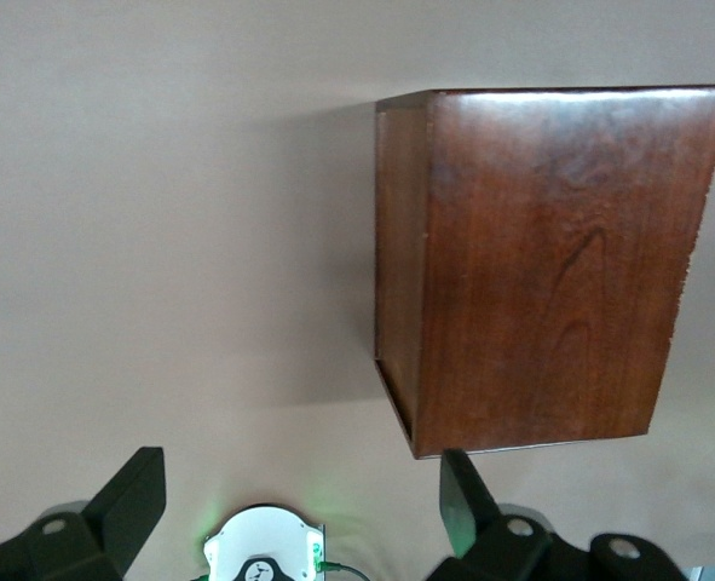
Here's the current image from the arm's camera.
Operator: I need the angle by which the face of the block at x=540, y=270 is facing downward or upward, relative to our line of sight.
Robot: downward by 19 deg
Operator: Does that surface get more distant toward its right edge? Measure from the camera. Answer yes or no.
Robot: yes
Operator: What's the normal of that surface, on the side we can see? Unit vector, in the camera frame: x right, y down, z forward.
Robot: [0.15, 0.32, -0.93]
